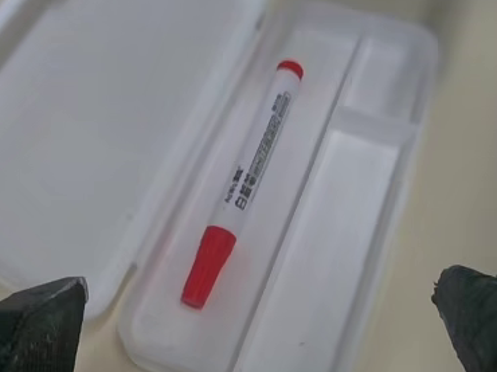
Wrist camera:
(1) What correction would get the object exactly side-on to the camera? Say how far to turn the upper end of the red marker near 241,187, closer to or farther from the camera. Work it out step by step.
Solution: Ends: upper 295,62; lower 189,306
Axis, lower to upper (right, down, forward): [0.34, -0.79, 0.51]
Result: Turn it 32° closer to the camera
